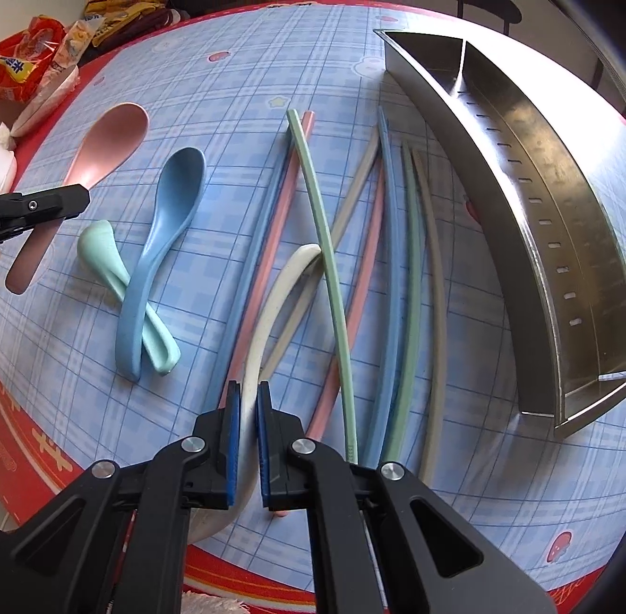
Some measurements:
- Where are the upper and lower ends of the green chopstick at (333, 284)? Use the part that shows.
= (290, 109) and (352, 463)
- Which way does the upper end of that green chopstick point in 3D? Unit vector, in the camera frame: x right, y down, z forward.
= (-0.14, -0.97, 0.21)
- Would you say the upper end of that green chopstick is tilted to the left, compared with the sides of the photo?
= yes
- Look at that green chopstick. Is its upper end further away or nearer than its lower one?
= further away
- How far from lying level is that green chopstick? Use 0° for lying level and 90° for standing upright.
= 3 degrees
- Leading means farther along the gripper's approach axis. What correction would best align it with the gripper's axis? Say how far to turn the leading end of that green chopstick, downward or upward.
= turn it 63 degrees down
